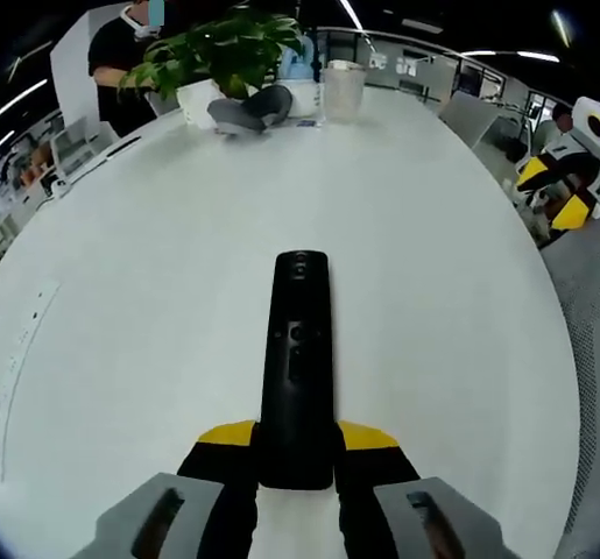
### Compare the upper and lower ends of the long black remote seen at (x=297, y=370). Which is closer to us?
Lower.

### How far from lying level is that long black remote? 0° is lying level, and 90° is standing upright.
2°.

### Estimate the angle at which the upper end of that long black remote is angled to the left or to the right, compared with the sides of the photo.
1° right.

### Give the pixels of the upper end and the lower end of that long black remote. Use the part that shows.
(x=299, y=250) and (x=296, y=489)

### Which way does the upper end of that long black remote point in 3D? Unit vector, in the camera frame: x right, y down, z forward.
x=0.01, y=-0.81, z=0.59

